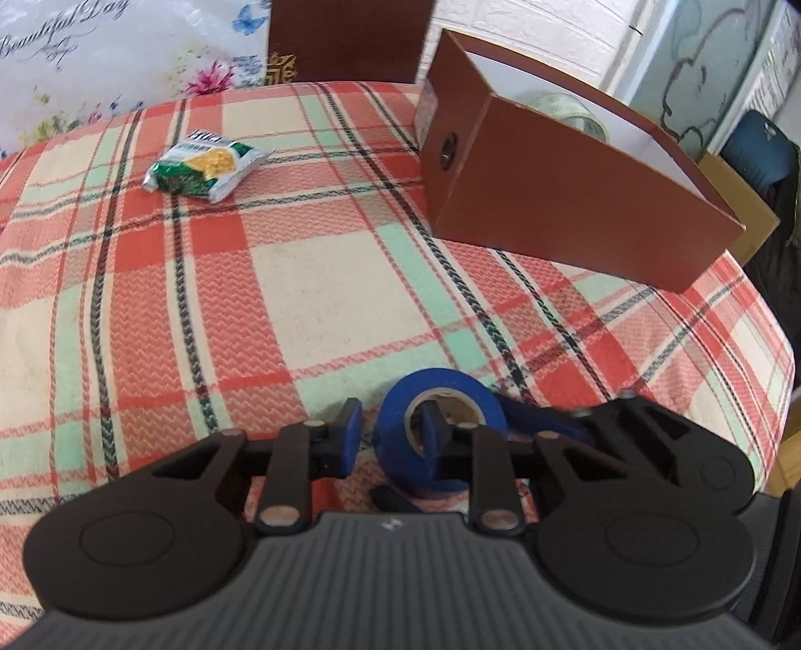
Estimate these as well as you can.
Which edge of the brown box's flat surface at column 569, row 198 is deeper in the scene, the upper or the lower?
Lower.
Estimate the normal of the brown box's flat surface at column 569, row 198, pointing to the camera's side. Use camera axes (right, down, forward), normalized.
(0.02, 0.86, -0.51)
